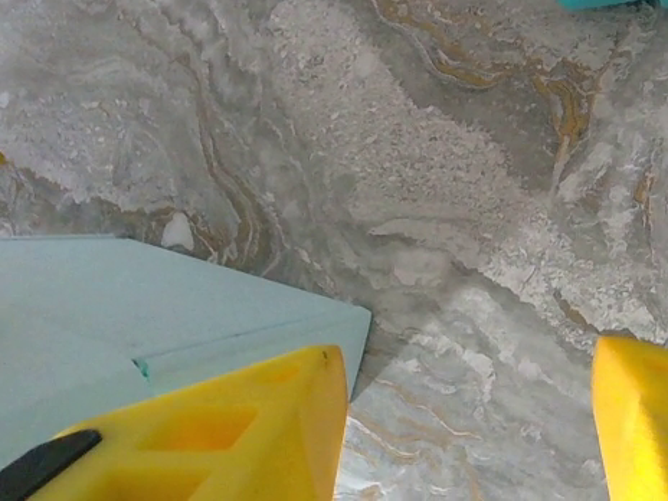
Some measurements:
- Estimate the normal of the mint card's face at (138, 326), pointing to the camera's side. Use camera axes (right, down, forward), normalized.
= x=0.12, y=-0.98, z=-0.17
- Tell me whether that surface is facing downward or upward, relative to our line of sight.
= upward
